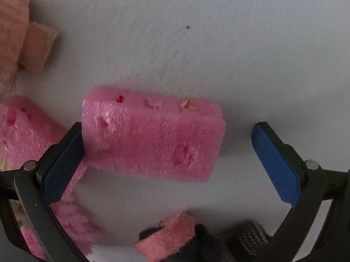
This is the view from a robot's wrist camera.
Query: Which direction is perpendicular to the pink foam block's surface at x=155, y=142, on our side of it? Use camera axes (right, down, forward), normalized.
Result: [-0.01, 0.44, -0.90]
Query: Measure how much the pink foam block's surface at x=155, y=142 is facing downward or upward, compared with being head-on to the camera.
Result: down by 30 deg
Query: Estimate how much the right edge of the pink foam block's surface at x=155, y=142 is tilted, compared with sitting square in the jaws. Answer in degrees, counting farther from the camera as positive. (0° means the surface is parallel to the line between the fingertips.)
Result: -2
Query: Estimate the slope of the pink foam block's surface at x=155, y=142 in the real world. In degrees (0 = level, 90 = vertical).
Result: 5 deg
